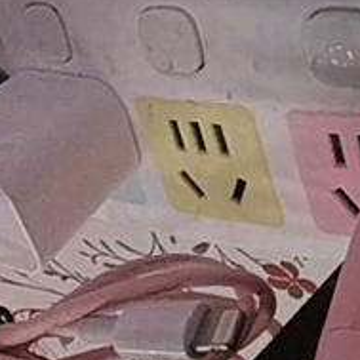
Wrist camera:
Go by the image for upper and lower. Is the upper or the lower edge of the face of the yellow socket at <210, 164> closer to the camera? upper
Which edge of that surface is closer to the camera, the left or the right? right
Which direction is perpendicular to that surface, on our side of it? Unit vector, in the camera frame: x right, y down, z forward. x=-0.52, y=0.59, z=-0.62
